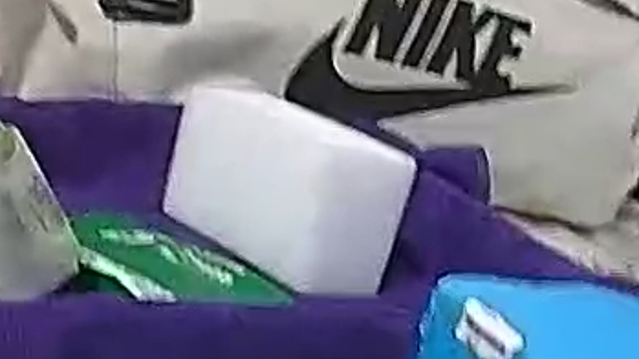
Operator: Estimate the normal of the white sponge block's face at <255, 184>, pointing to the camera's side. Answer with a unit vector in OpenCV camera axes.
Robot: (-0.75, -0.08, -0.66)
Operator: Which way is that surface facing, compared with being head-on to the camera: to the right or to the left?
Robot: Left.
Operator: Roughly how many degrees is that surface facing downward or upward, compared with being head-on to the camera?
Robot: Up by 6 degrees.
